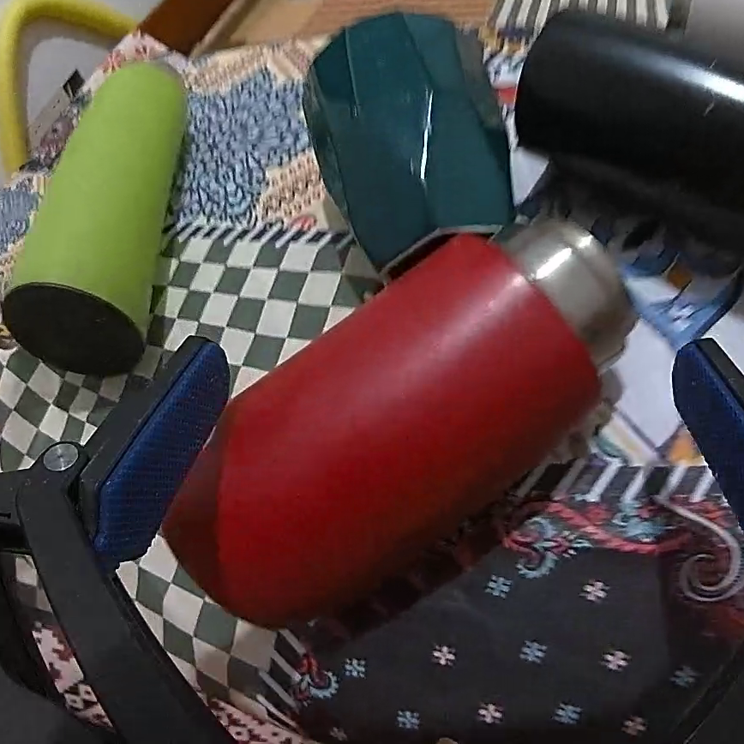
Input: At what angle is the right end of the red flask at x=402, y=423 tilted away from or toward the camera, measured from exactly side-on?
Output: toward by 4°
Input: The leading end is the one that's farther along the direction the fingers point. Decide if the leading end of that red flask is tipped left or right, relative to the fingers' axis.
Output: right
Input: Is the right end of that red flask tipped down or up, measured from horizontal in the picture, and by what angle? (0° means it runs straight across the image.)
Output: up by 39°
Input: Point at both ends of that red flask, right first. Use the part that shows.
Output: x=601, y=246 and x=191, y=576
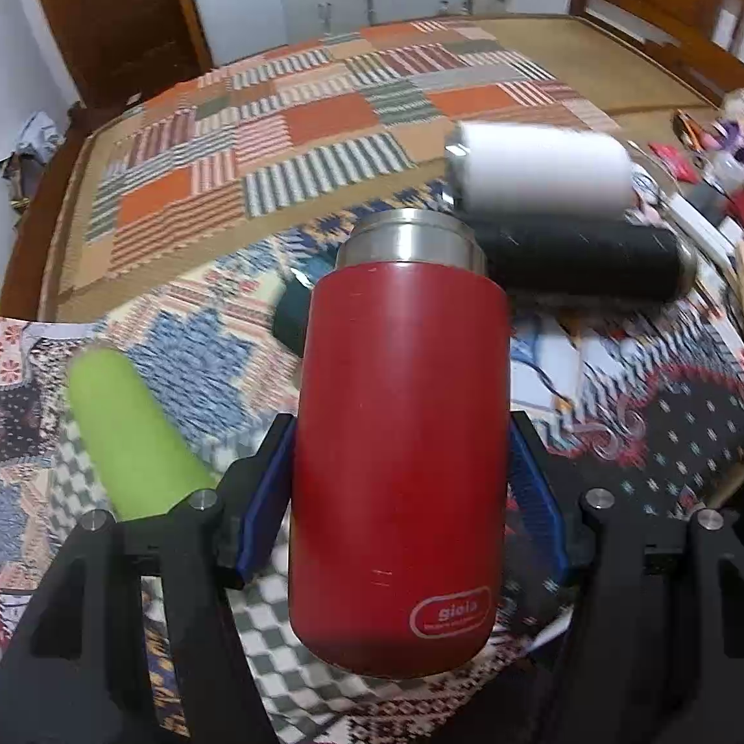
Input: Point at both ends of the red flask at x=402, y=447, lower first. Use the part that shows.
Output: x=388, y=678 and x=415, y=209
